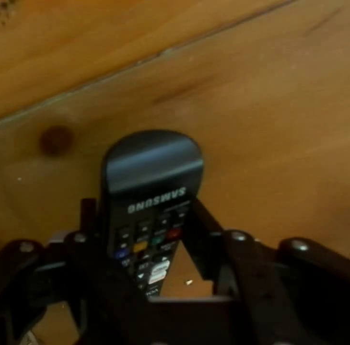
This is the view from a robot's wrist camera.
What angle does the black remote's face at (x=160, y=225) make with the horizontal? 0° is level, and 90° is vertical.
19°.
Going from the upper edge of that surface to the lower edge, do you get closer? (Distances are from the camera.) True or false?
False.
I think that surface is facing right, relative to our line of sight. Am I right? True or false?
True.
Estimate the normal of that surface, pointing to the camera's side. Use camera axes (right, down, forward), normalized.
[0.49, 0.64, -0.60]
